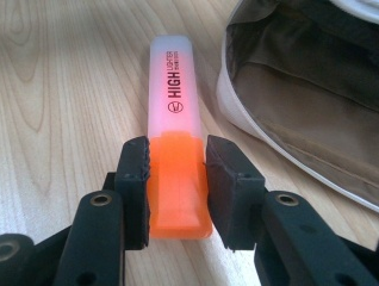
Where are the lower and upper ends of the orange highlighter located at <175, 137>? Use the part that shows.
<181, 238> and <169, 35>
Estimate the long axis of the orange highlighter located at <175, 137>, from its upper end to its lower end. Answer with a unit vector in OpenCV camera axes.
(0.08, 0.84, -0.54)
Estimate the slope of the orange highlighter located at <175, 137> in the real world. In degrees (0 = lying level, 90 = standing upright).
5 deg
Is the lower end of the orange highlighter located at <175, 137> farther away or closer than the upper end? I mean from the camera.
closer
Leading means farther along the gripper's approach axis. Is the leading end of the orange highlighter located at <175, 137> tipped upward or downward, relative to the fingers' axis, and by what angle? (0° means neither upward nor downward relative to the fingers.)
39 deg up
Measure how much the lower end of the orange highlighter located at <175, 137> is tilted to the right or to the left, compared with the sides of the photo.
3 deg right
